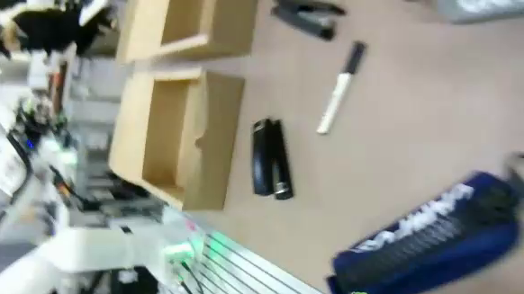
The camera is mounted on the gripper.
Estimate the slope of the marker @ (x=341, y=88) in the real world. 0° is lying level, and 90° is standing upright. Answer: 1 degree
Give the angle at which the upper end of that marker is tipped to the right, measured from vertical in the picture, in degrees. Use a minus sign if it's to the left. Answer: 24
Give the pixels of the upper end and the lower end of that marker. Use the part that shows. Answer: (x=361, y=42) and (x=320, y=134)
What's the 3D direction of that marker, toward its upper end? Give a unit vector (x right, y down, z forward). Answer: x=0.37, y=-0.89, z=-0.26
